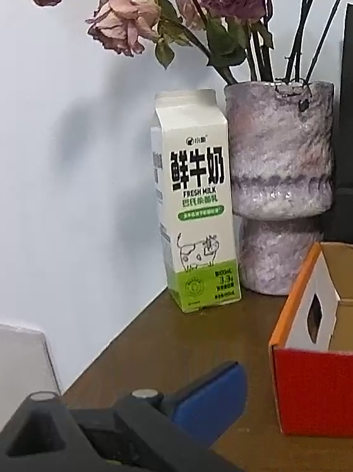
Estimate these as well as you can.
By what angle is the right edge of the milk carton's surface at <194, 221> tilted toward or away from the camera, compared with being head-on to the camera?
Away from the camera by 15°.
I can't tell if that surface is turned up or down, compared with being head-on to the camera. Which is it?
Down.
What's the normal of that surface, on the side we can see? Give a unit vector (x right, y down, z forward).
x=0.21, y=0.22, z=-0.95
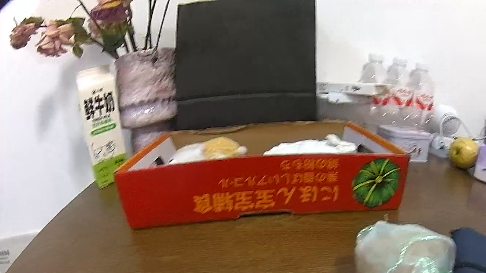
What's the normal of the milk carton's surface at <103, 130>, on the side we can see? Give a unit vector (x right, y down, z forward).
x=0.57, y=0.09, z=-0.81
